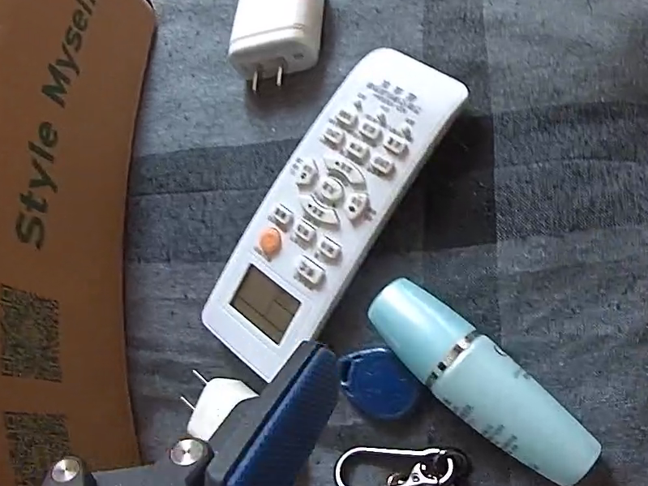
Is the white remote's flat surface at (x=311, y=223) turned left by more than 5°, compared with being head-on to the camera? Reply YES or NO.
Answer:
YES
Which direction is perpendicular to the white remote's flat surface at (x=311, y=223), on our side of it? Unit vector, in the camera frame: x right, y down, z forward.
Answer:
(-0.40, -0.18, -0.90)
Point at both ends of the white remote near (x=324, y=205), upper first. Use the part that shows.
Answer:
(x=427, y=57) and (x=234, y=360)
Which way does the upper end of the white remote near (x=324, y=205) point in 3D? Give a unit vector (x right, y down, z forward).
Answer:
(0.54, -0.84, -0.07)
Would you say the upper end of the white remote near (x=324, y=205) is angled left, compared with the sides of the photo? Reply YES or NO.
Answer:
NO
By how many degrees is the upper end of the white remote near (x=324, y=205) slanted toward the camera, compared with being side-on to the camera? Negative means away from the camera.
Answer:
1
